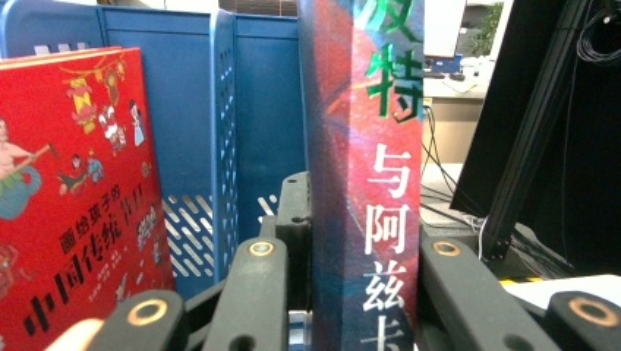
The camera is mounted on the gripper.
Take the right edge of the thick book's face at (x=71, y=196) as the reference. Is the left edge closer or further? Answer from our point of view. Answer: Closer
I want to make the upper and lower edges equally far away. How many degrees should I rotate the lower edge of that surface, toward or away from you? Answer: Turn it 4 degrees toward me
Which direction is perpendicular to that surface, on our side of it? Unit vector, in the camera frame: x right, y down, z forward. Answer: [0.99, 0.03, 0.11]
